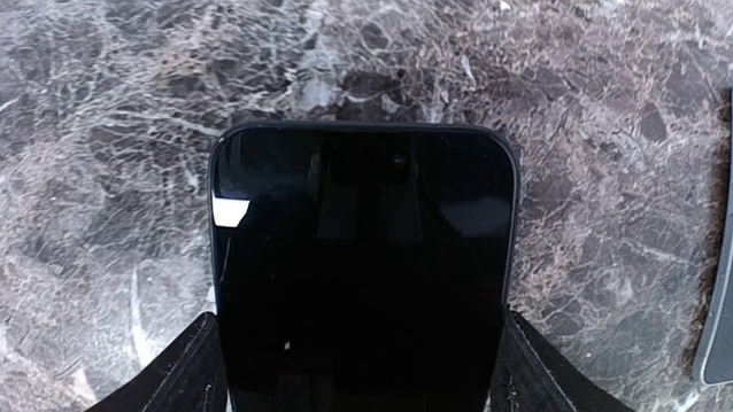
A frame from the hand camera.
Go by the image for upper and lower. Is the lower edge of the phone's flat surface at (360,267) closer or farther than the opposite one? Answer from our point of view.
Farther.
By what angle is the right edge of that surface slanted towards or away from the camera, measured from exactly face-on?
Away by 1°.
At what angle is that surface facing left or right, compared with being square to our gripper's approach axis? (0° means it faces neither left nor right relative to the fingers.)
Right by 1°.
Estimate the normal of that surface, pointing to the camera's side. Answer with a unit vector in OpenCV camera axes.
(0.03, 0.07, -1.00)
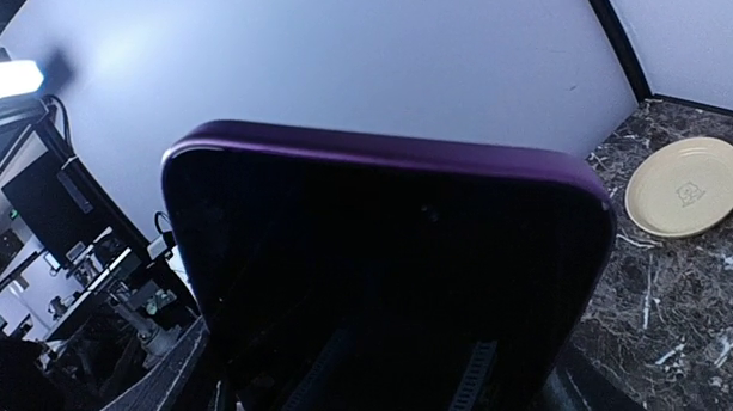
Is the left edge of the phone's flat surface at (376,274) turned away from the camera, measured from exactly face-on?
Yes.
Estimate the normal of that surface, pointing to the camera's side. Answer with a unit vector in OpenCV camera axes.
(-0.14, 0.56, -0.82)
